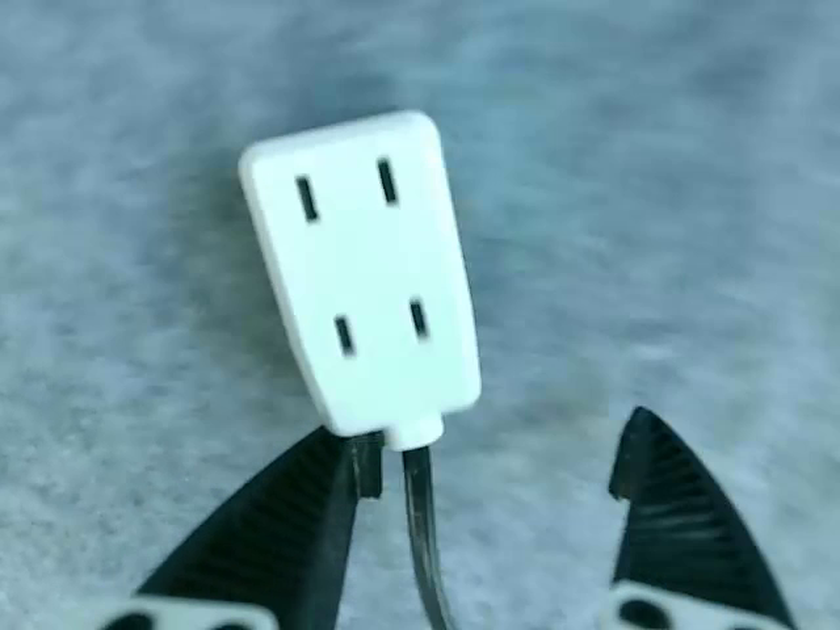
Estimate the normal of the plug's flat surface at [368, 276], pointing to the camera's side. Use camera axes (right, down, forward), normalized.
x=0.03, y=0.38, z=-0.92
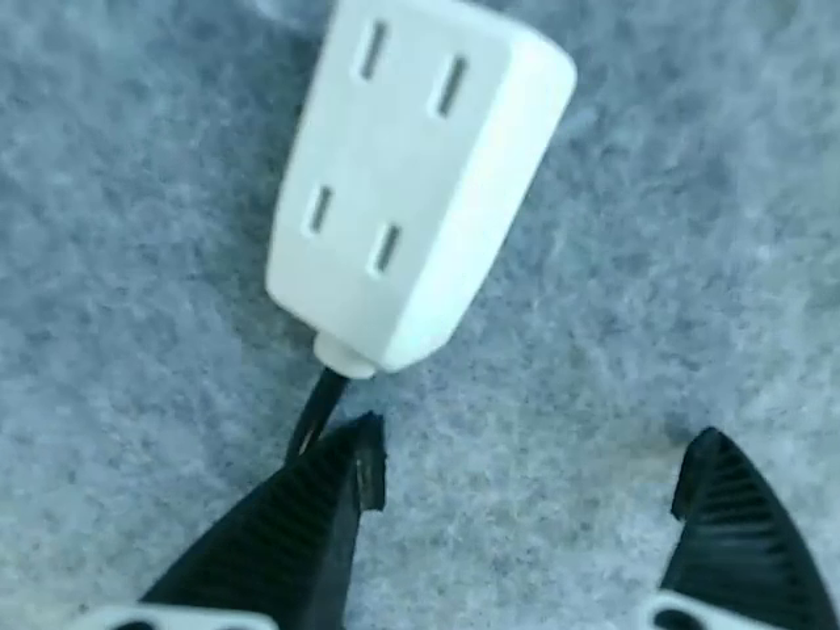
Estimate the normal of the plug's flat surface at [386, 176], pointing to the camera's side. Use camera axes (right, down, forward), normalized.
x=-0.39, y=0.23, z=-0.89
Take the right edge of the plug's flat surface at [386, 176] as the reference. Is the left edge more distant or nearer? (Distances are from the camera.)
more distant
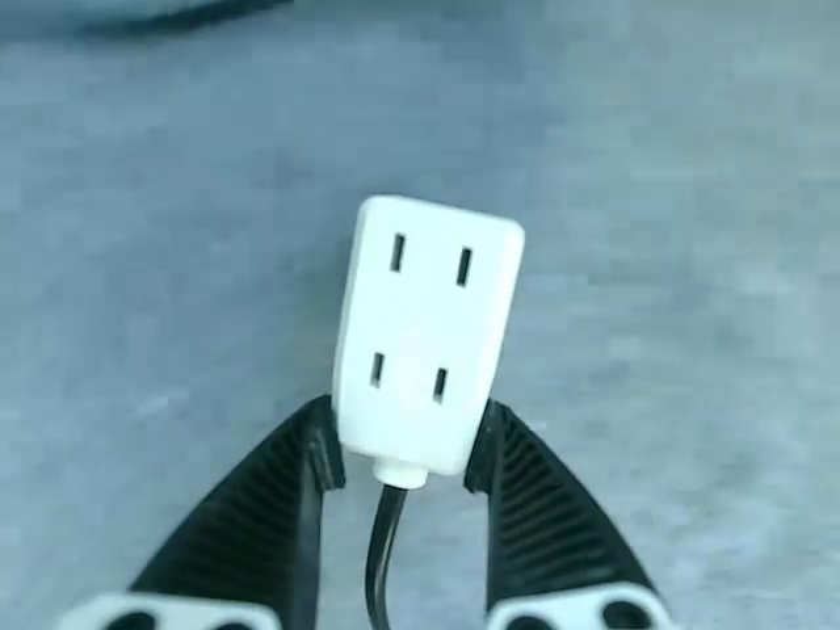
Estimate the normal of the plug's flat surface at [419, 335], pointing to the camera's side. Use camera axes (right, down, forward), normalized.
x=-0.25, y=0.18, z=-0.95
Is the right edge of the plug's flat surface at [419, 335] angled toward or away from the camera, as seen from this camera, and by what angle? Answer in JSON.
{"direction": "toward", "degrees": 15}
